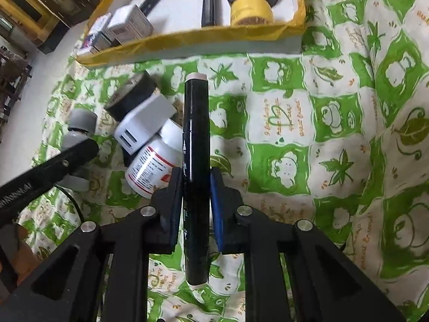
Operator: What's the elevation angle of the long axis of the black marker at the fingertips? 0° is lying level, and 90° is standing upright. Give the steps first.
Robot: Ends: upper column 196, row 73; lower column 197, row 285
Axis, lower to upper (right, down, forward): x=-0.01, y=-1.00, z=0.04
Up: x=-0.30, y=-0.15, z=-0.94
Result: 7°
